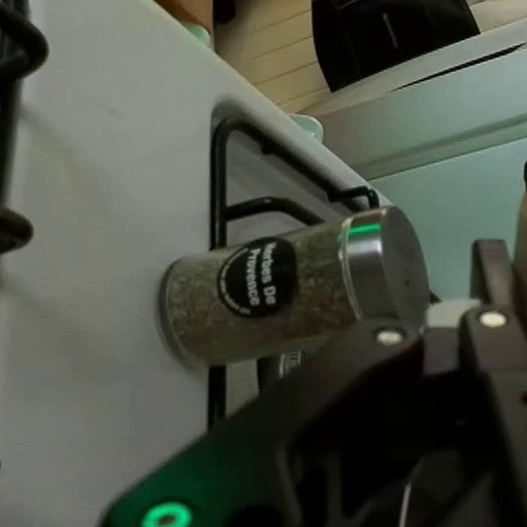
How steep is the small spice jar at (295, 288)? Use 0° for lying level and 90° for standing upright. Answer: 87°
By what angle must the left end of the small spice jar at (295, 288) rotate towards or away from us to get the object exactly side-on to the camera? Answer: Turn it 27° towards us
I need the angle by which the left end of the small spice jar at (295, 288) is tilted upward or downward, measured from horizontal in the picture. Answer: 16° down
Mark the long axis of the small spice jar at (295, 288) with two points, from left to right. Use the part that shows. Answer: (161, 327) and (421, 252)
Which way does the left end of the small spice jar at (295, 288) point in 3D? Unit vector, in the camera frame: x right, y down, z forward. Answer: x=-0.85, y=0.26, z=0.47
